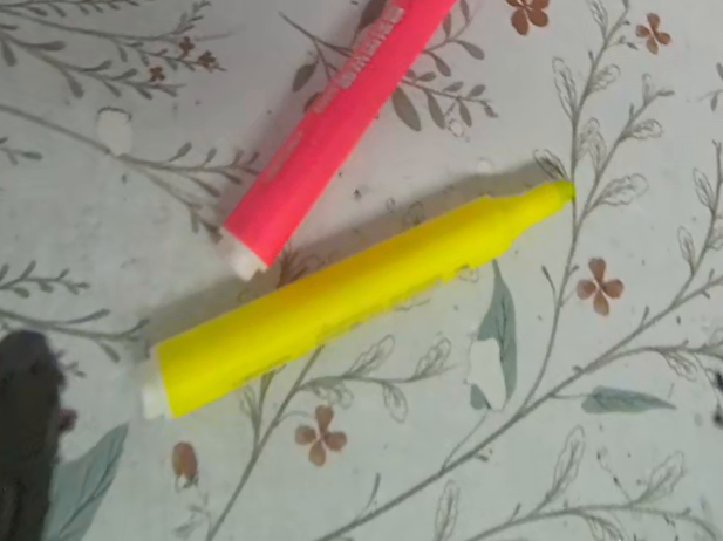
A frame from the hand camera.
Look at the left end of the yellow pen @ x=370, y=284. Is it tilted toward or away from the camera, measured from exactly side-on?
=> toward the camera
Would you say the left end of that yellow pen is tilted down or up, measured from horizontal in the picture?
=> down
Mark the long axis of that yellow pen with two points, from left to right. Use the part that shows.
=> x=142, y=394 and x=573, y=185
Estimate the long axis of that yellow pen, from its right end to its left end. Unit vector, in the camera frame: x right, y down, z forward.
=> (-0.90, 0.36, -0.22)
